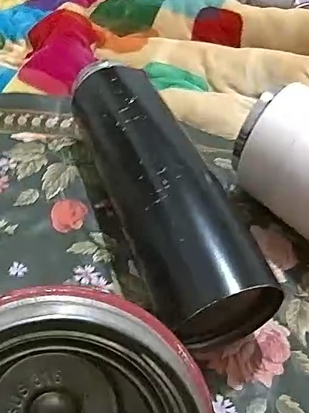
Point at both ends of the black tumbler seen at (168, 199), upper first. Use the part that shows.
(94, 63) and (232, 341)
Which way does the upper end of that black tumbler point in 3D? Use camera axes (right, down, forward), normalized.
[-0.34, -0.73, 0.60]
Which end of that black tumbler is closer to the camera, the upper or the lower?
the lower end
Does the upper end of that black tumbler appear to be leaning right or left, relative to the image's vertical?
left
